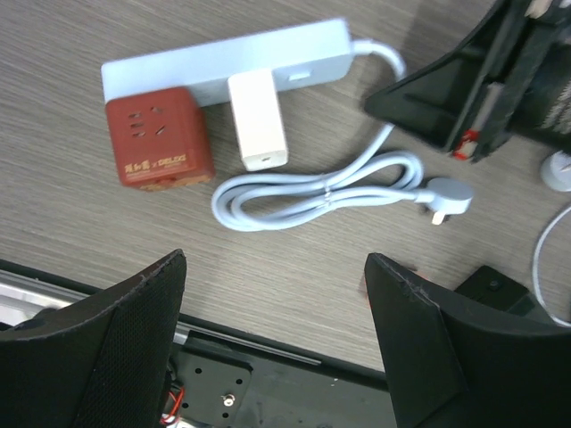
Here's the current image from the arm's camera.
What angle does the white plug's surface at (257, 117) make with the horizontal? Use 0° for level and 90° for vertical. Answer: 17 deg
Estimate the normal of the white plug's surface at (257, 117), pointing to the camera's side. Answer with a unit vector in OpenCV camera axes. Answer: x=0.04, y=-0.06, z=-1.00
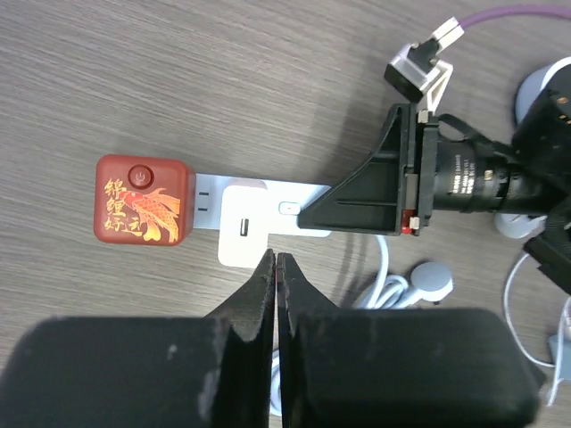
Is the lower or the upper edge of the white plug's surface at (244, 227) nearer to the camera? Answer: upper
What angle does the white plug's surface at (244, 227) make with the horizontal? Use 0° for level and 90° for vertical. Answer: 10 deg
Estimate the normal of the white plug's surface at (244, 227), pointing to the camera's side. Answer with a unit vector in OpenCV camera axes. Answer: x=0.08, y=0.14, z=-0.99
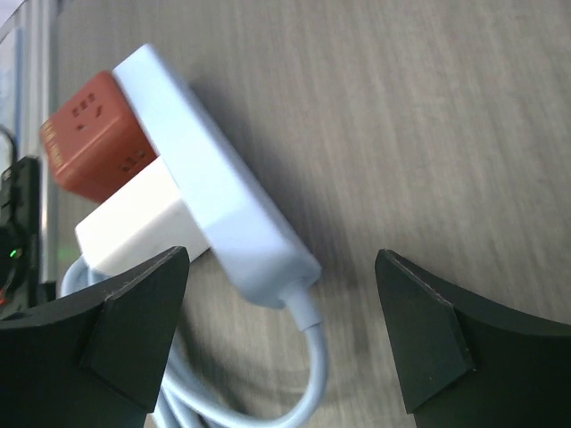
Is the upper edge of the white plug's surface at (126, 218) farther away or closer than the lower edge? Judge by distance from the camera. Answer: farther away
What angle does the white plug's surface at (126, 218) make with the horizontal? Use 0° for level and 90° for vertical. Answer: 18 deg
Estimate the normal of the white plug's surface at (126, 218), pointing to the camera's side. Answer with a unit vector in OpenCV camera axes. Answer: x=-0.30, y=-0.29, z=-0.91
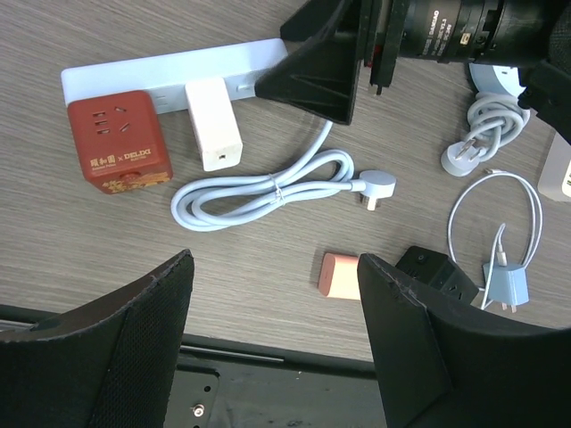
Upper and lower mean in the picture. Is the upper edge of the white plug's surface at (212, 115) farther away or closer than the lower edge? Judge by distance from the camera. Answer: farther away
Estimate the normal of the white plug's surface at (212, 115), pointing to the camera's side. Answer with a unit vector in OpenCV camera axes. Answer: x=0.24, y=-0.20, z=-0.95
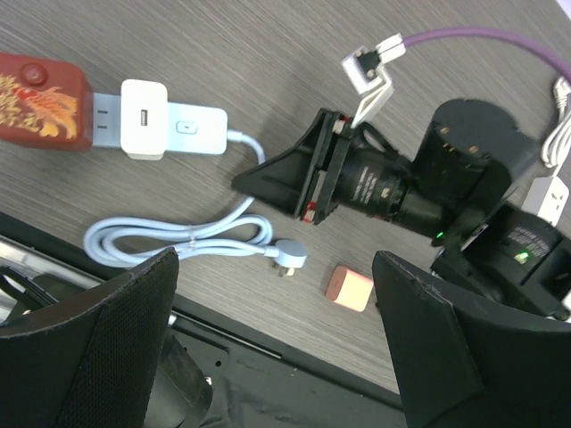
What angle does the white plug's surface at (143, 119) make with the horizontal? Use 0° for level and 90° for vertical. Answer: 1 deg
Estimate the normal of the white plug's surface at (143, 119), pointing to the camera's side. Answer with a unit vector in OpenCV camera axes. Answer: x=0.37, y=0.01, z=-0.93
